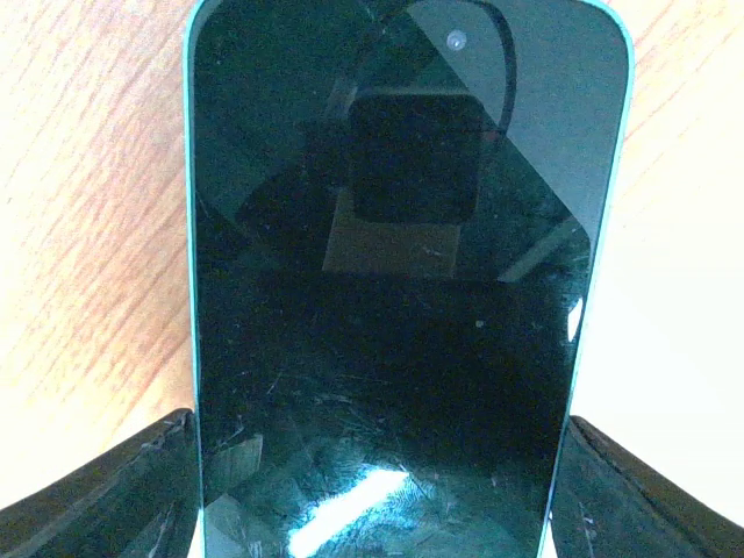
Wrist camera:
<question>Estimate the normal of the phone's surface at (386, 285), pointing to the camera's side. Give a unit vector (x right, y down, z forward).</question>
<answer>x=-0.04, y=0.22, z=-0.97</answer>
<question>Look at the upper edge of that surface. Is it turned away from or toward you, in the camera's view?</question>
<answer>toward</answer>
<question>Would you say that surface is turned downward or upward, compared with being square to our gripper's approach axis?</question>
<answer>up</answer>
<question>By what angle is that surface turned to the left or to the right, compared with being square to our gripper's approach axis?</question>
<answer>1 deg left</answer>
